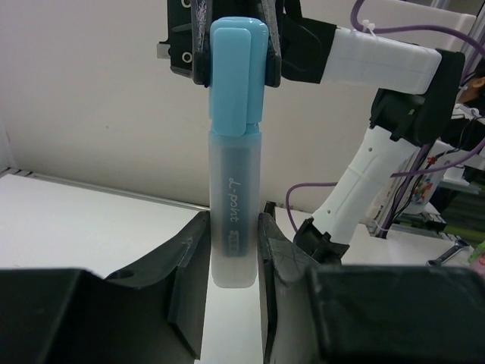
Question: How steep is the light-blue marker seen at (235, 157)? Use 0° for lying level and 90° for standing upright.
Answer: 79°

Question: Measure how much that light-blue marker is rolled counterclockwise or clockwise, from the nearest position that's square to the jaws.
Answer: 2° clockwise

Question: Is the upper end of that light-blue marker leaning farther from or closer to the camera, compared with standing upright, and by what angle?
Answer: 4° farther from the camera

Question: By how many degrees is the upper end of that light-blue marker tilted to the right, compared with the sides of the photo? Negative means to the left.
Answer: 1

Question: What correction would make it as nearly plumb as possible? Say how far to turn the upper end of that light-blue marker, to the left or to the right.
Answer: turn it 11° to the right

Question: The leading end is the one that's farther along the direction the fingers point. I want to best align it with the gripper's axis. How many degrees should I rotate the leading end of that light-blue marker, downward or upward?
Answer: turn it 63° downward

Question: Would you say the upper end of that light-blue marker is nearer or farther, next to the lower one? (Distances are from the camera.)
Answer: nearer

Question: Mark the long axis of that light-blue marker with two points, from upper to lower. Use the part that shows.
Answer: (237, 17) and (233, 287)

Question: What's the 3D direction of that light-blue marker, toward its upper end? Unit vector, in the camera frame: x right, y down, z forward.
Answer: x=0.02, y=-0.92, z=-0.39

